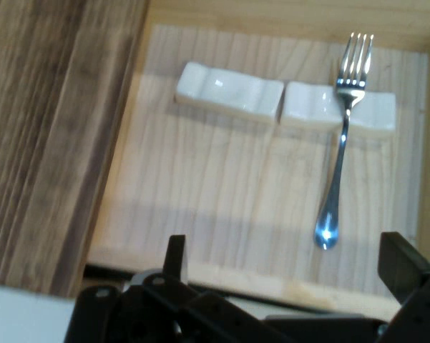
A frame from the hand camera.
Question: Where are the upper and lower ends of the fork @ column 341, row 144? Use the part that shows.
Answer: column 361, row 33 and column 324, row 249

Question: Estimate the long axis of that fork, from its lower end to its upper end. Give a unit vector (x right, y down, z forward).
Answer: [0.18, -0.98, 0.05]

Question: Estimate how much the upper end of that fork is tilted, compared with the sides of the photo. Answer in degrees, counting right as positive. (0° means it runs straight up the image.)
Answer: 10

